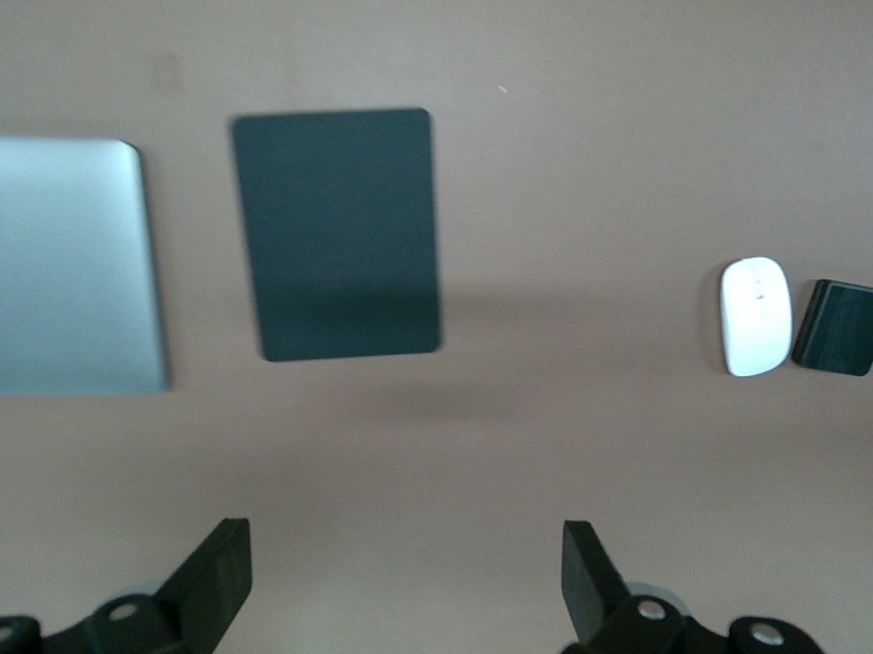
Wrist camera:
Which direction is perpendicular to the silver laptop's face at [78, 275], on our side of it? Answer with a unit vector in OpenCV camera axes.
[0.05, 0.25, -0.97]
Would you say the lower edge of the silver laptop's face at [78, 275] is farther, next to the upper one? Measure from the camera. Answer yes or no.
yes
